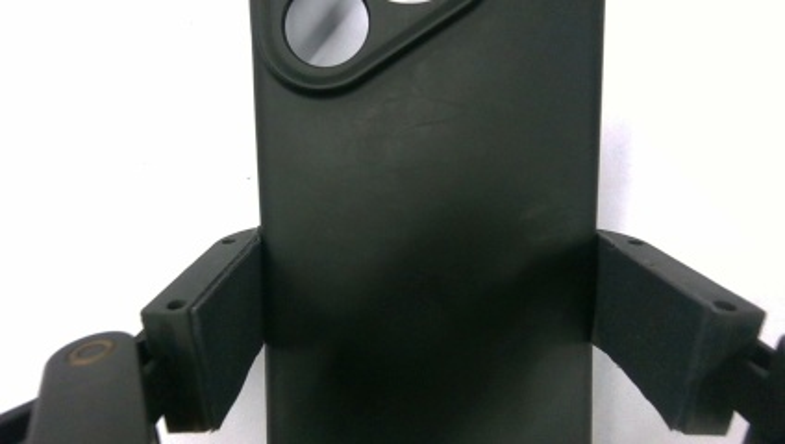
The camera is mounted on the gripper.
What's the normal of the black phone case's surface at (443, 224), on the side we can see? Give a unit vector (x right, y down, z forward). [-0.01, 0.13, -0.99]
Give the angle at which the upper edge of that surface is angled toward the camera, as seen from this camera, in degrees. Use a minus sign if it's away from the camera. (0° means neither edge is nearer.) 8
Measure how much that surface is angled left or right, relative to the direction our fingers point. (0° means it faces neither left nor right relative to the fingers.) 0 degrees
